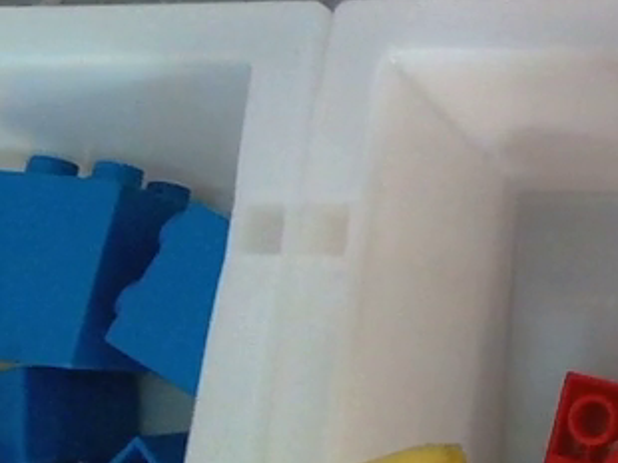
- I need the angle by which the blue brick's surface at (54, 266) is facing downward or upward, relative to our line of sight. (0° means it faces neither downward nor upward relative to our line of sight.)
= Up by 13 deg.
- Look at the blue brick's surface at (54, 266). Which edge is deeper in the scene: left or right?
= Left.
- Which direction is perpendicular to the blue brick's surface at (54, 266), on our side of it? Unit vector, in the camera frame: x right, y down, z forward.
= (-0.41, -0.21, -0.89)
